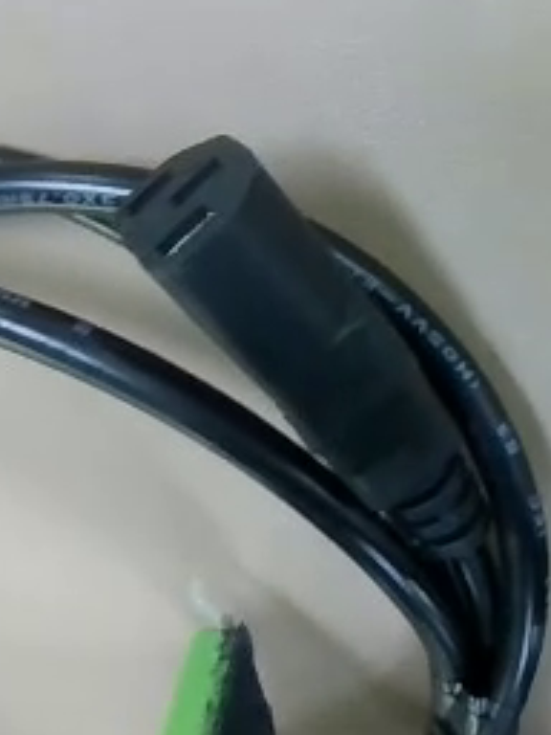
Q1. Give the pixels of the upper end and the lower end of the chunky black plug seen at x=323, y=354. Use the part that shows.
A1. x=170, y=159 and x=479, y=546

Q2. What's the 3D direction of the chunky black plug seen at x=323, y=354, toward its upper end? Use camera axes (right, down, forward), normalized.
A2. (-0.55, -0.65, -0.53)

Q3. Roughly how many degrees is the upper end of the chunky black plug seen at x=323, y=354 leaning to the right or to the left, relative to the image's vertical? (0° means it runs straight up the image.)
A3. left by 39 deg

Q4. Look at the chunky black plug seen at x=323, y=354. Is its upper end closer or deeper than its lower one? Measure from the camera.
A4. closer

